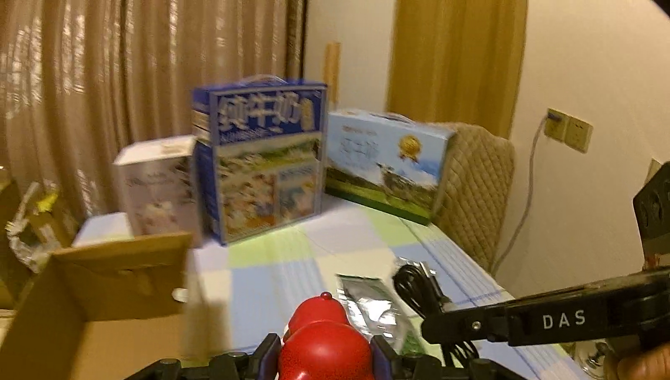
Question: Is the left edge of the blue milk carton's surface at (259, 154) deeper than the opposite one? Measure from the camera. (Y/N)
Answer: N

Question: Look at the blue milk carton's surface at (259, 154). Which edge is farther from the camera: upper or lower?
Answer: lower

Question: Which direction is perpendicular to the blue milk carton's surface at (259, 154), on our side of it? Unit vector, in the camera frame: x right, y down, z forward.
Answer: (0.63, 0.34, -0.70)

